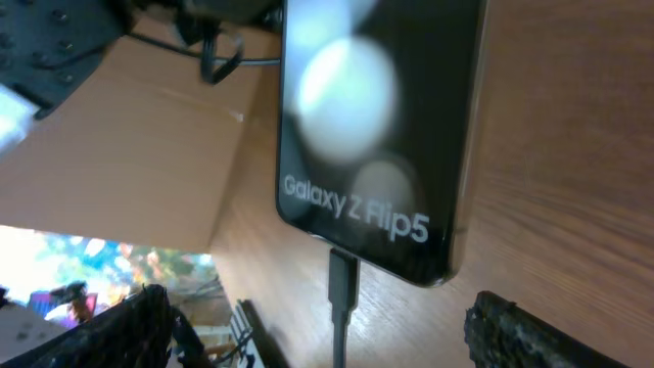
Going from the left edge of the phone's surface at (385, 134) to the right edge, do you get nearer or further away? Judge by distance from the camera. nearer
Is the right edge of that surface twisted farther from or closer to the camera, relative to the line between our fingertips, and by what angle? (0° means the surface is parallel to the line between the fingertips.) 47 degrees closer to the camera
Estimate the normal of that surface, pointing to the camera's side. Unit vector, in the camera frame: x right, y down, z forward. [-0.73, 0.08, -0.68]
